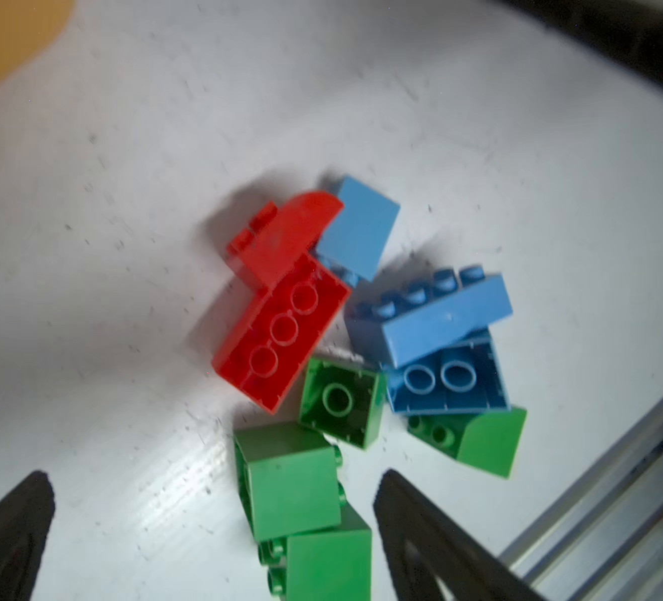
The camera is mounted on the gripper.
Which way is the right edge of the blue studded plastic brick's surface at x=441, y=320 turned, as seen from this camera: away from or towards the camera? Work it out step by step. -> Normal (right, down, forward): x=0.45, y=0.01, z=-0.89
Result: Away
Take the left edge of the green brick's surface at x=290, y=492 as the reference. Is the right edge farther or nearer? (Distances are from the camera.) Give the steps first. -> Normal (right, down, forward): x=0.44, y=0.02, z=-0.90
Result: Farther
